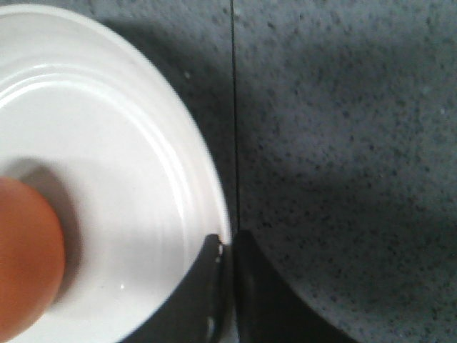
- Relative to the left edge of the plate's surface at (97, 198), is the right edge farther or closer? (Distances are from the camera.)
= Closer
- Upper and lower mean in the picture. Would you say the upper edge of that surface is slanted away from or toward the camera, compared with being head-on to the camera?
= Toward
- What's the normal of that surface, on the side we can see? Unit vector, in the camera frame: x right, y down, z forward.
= [-0.21, 0.08, -0.97]
